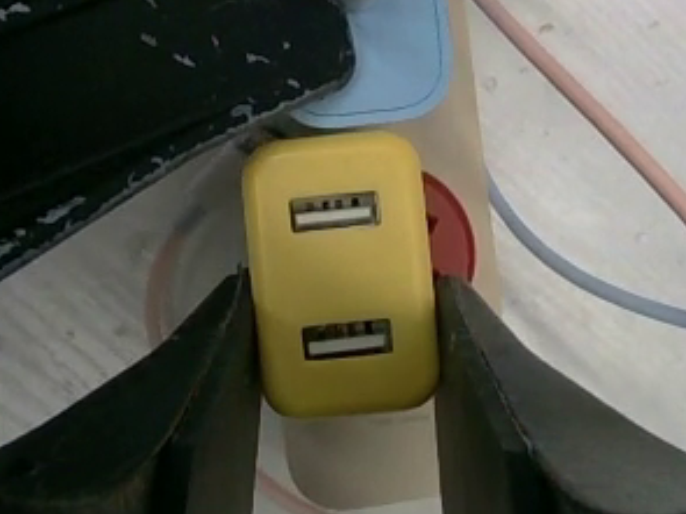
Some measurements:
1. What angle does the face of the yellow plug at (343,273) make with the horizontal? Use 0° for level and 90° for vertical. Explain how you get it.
Normal (right, down, forward): x=0.04, y=0.08, z=-1.00
Up: x=0.12, y=0.09, z=-0.99
Result: 5 degrees.
